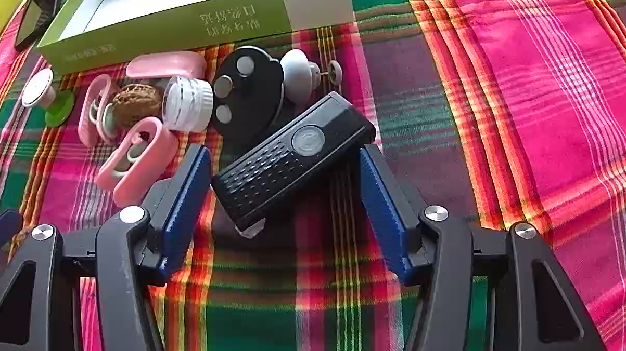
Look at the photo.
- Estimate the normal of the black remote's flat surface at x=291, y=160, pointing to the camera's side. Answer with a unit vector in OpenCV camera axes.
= [-0.14, -0.32, -0.94]
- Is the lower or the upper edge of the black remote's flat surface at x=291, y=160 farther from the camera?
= upper
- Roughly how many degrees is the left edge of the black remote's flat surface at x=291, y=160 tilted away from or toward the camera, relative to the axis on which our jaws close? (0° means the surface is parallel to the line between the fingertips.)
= away by 14 deg
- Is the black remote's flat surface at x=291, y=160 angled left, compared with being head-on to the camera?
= yes
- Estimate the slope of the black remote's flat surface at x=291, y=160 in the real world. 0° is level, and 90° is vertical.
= 2 deg
